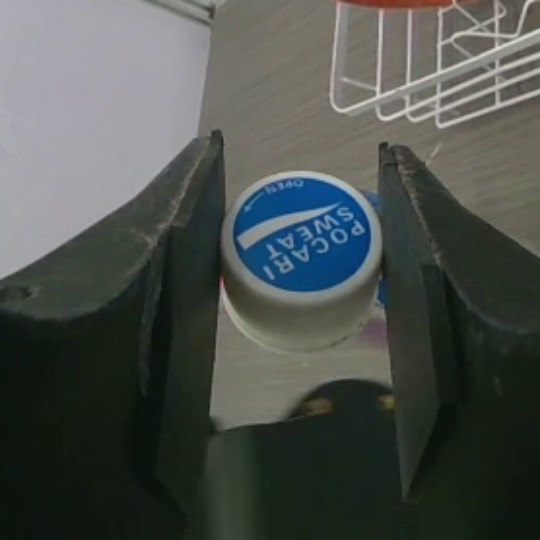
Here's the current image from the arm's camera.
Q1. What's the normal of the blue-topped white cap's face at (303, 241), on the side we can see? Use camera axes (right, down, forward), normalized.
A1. [0.04, -0.55, -0.84]

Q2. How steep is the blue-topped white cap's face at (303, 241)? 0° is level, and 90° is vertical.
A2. 60 degrees

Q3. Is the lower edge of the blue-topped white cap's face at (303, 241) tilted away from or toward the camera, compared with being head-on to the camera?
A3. toward the camera

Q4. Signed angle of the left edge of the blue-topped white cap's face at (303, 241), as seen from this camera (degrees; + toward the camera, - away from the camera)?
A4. 5

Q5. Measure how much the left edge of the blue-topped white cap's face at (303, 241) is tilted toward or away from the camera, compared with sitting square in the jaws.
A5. toward the camera by 5 degrees

